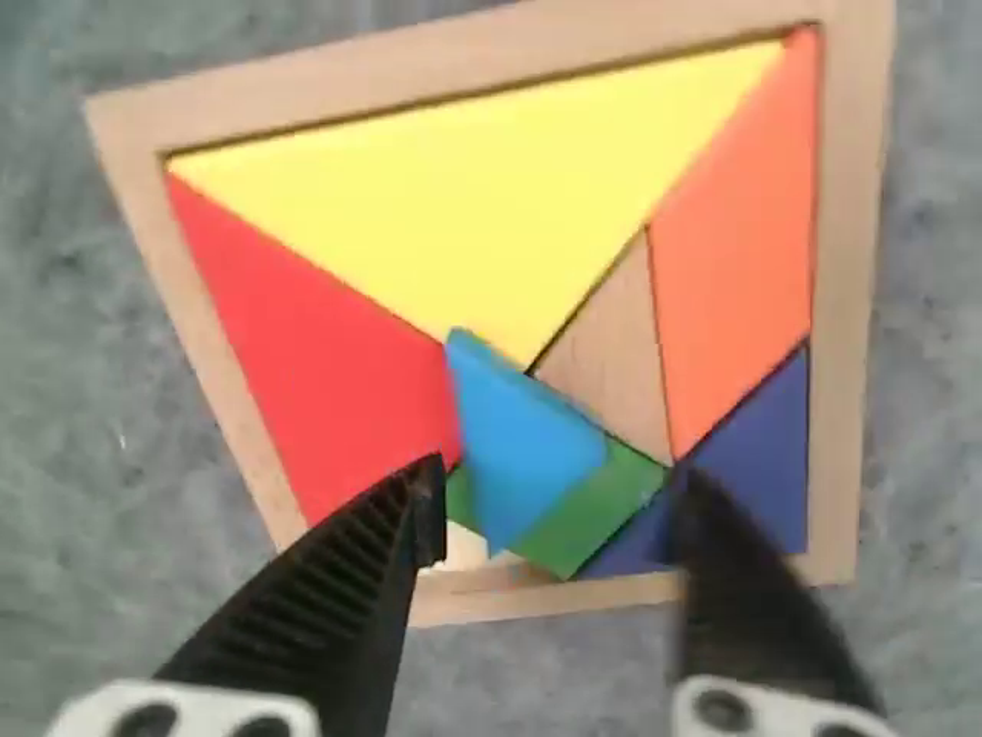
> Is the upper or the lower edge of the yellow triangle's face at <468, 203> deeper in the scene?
Lower.
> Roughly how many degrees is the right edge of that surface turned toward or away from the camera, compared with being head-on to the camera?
0°.
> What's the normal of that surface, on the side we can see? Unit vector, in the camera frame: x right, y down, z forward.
x=0.02, y=0.47, z=-0.88
